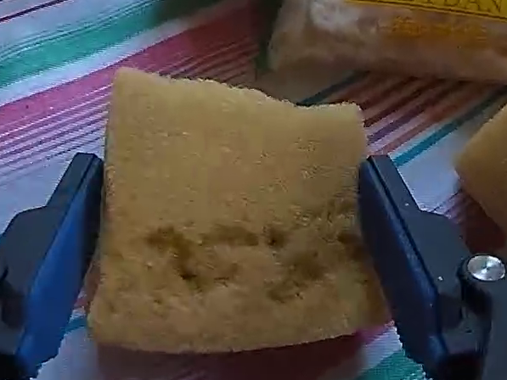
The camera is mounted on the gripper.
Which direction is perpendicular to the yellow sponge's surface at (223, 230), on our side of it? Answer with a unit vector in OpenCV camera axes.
(0.15, -0.10, -0.98)
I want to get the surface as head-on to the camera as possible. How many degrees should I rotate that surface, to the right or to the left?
turn it left by 6 deg
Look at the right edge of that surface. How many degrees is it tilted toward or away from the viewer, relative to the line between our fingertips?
away by 6 deg
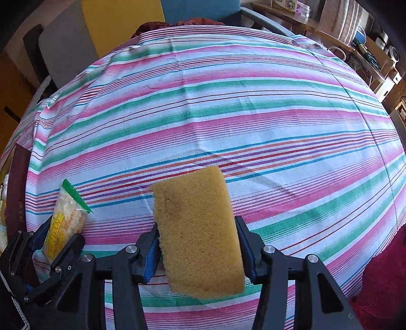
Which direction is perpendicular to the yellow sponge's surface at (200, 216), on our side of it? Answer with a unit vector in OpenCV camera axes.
(-0.15, -0.48, -0.87)
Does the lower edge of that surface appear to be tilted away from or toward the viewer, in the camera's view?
toward
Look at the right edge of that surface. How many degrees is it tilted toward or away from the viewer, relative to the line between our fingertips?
toward by 10 deg
